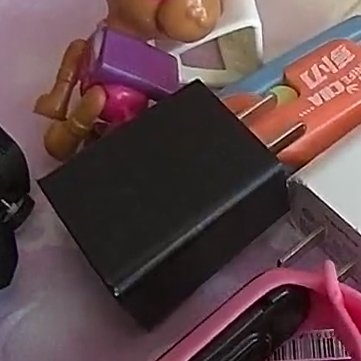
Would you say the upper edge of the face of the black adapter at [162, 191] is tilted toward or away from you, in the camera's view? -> Away from me
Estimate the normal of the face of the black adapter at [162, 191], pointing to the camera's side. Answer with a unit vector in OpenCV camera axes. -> x=-0.18, y=-0.52, z=-0.83
